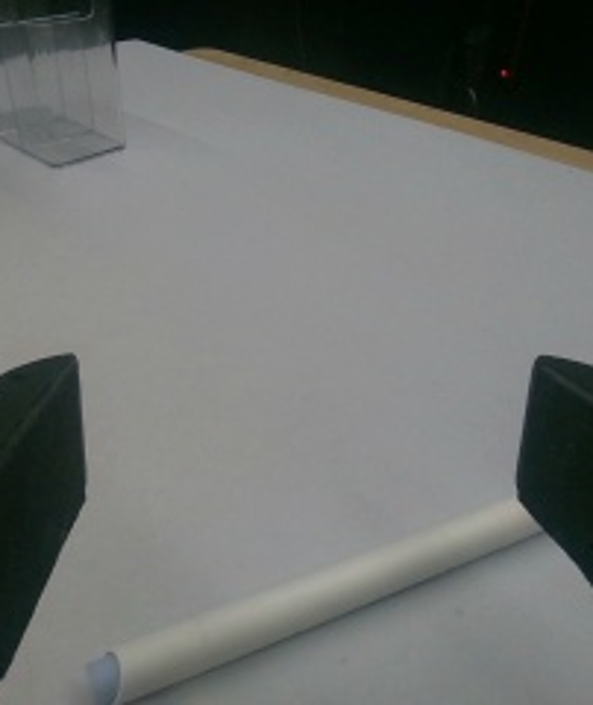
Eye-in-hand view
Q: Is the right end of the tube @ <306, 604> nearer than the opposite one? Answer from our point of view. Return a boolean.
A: False
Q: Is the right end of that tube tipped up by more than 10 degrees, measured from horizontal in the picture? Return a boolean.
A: True
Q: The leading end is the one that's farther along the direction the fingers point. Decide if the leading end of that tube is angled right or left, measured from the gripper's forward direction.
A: Right
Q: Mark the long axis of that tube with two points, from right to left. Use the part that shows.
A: <533, 514> and <73, 693>
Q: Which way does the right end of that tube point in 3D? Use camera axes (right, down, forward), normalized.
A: x=0.89, y=-0.22, z=0.41
